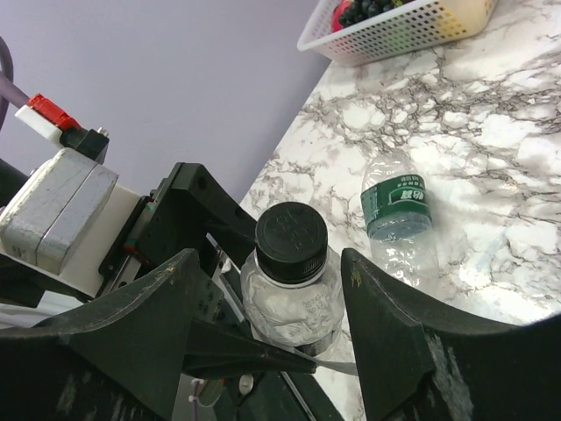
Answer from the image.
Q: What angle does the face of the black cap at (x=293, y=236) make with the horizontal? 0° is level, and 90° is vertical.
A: 46°
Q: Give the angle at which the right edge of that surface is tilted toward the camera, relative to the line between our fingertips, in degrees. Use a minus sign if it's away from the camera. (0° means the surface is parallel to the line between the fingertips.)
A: 0
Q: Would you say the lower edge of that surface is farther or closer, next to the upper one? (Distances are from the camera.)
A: Closer
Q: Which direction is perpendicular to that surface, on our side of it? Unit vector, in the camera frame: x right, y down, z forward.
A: [-0.01, -0.48, -0.88]
